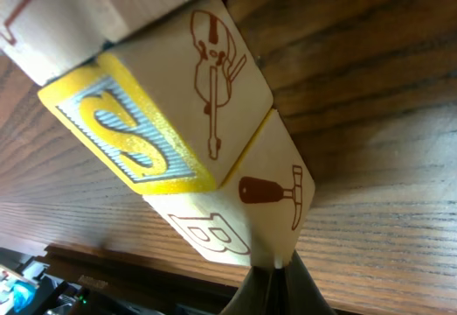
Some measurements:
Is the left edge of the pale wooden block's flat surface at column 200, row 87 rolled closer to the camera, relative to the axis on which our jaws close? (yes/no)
yes
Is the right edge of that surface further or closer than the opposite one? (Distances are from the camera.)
further
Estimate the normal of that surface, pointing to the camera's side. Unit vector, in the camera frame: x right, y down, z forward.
[0.71, -0.04, -0.70]
